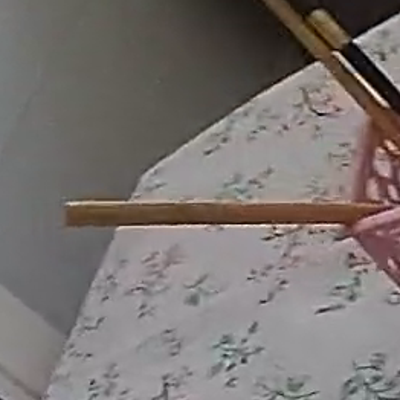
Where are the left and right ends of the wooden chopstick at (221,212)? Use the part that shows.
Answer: (64,214) and (377,212)
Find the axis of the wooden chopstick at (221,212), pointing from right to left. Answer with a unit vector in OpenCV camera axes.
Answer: x=-0.92, y=0.00, z=-0.38
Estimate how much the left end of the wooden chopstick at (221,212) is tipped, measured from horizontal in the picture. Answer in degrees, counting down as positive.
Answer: 0
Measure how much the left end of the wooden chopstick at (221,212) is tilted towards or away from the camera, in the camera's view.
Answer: Towards by 25 degrees.
